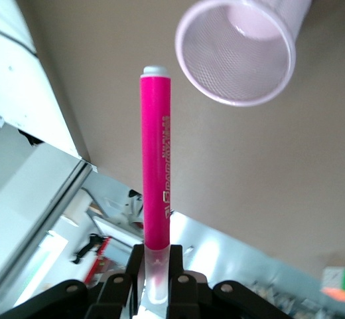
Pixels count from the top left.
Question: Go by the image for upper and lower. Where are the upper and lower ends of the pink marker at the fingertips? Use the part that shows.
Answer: x=155, y=66 and x=157, y=304

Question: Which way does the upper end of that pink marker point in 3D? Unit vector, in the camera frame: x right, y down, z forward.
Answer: (0.00, -0.97, -0.24)

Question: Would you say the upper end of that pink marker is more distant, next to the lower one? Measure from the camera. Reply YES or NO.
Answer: NO

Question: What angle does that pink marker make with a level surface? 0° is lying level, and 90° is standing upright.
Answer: 42°.

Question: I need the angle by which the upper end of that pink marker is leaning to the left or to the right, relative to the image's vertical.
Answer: 1° left.

